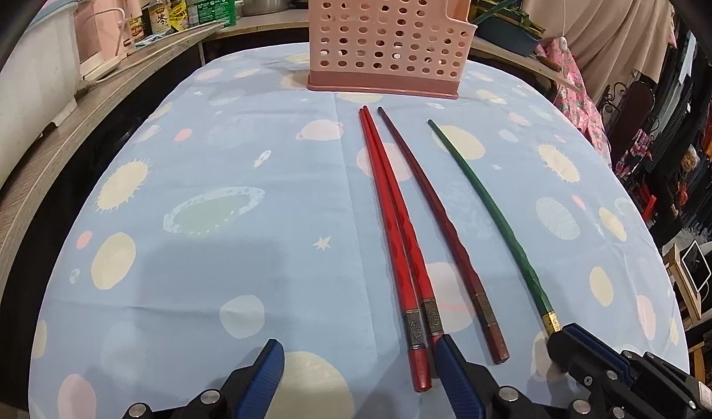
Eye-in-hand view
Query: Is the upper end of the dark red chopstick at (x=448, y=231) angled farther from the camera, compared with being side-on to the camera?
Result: Yes.
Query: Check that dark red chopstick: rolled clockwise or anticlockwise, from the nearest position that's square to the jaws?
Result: Anticlockwise.
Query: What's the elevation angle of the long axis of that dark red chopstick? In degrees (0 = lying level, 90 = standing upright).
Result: 0°.
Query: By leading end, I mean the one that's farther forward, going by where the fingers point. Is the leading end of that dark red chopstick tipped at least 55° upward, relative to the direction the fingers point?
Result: No.
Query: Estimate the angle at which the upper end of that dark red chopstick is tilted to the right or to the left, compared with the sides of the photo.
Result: To the left by 26°.
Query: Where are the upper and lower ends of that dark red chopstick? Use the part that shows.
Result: (x=379, y=107) and (x=502, y=362)
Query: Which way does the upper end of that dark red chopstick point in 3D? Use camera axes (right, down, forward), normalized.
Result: (-0.22, -0.73, 0.64)
